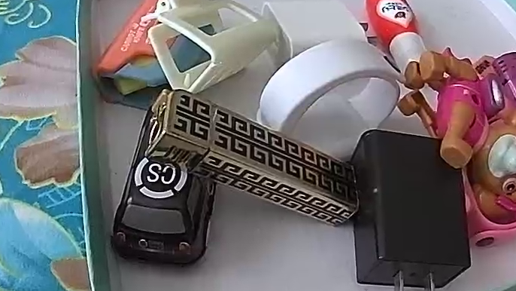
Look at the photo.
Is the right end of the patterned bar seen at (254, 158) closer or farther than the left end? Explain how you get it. Ends: right (356, 208); left (150, 110)
Axis, left to right (right, down, forward): [0.82, 0.40, 0.41]
Result: Farther
